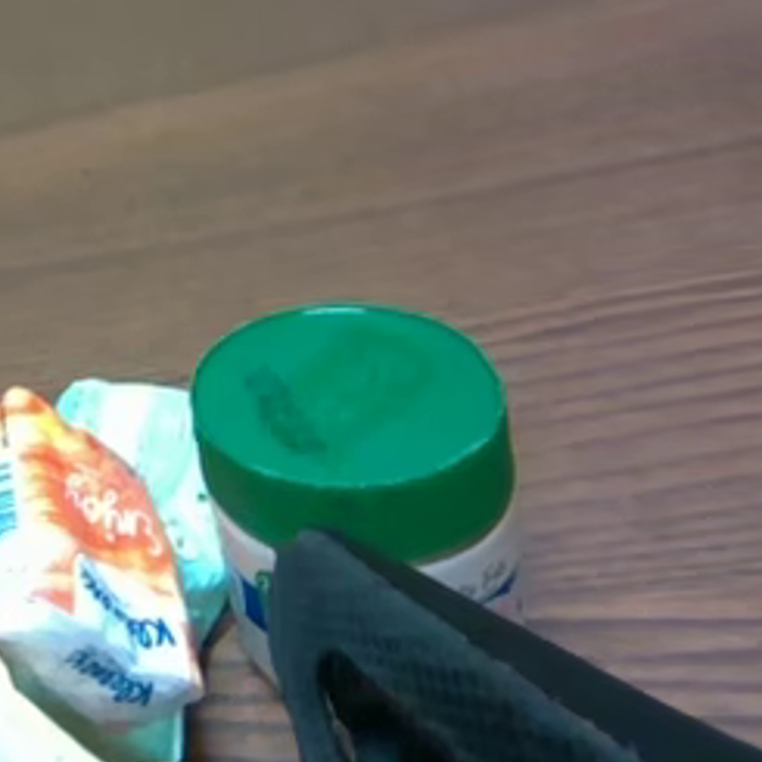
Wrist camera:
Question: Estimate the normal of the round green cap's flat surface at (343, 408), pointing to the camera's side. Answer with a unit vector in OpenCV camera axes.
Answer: (-0.06, -0.75, -0.66)

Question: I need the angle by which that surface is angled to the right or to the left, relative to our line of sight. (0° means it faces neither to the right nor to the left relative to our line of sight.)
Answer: 6 degrees to the left

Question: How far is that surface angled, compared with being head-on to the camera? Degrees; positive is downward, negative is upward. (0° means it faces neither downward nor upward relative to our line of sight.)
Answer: -47

